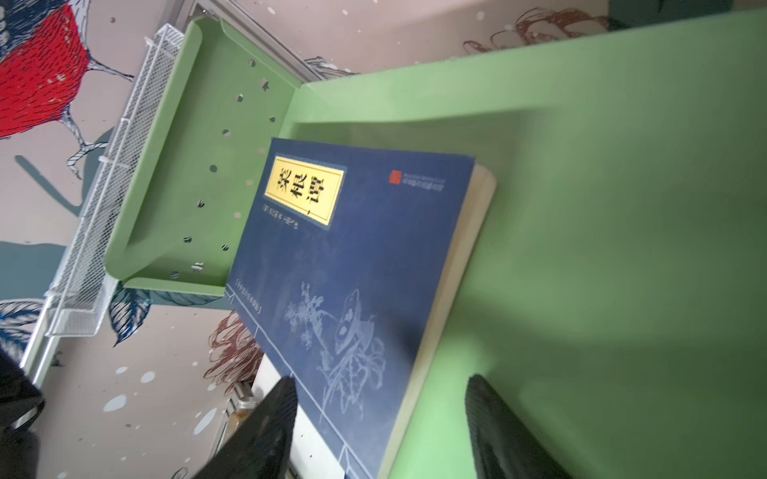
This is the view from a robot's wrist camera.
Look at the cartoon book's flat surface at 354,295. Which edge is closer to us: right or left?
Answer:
the right edge
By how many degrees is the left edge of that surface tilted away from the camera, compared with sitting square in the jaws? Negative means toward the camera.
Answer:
40
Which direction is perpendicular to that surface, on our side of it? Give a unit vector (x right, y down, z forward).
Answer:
[-0.63, -0.18, -0.75]
